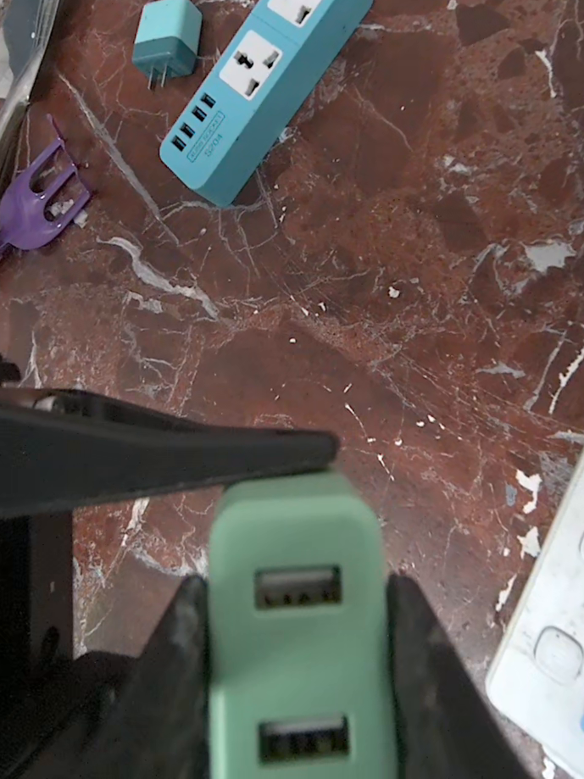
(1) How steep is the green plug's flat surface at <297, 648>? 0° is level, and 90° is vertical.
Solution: 30 deg
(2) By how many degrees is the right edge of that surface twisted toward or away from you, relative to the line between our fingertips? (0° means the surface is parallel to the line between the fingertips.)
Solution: 2 deg away from me
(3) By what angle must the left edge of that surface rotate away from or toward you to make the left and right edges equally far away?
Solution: turn it 4 deg away from me
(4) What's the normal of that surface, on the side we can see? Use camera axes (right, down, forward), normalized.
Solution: [0.05, 0.00, -1.00]
